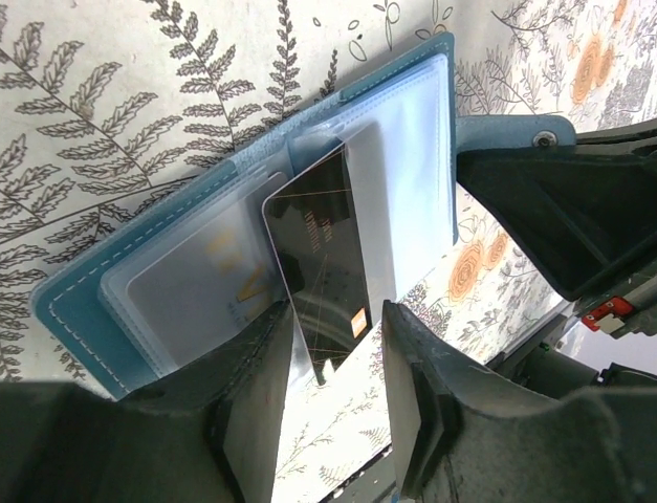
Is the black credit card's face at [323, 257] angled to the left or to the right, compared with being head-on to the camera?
to the right
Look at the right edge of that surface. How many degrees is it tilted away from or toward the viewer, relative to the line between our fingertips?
49 degrees away from the viewer
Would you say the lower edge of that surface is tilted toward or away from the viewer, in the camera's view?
away from the viewer
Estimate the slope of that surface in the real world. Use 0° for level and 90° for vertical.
2 degrees
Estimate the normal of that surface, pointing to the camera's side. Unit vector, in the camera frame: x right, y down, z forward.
x=0.73, y=0.31, z=-0.61
